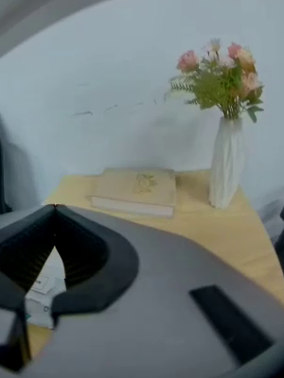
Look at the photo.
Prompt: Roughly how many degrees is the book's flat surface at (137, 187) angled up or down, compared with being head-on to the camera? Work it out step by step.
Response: Normal (right, down, forward): x=-0.03, y=-0.75, z=-0.66
Result: Up by 49 degrees.

